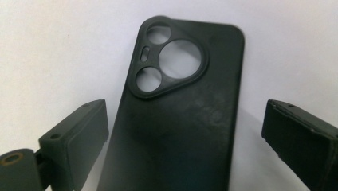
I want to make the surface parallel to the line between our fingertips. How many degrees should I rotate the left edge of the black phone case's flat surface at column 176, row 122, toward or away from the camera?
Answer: turn it 5° toward the camera
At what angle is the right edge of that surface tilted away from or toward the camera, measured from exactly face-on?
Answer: 2° toward the camera
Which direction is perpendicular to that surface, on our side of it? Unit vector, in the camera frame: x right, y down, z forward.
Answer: (-0.07, -0.24, -0.97)
